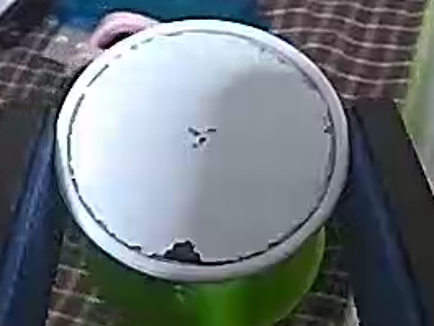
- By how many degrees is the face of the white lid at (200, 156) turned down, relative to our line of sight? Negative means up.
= -18
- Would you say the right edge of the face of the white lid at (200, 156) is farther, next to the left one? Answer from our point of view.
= No
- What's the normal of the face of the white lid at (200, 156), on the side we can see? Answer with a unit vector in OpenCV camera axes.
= (-0.13, -0.31, -0.94)
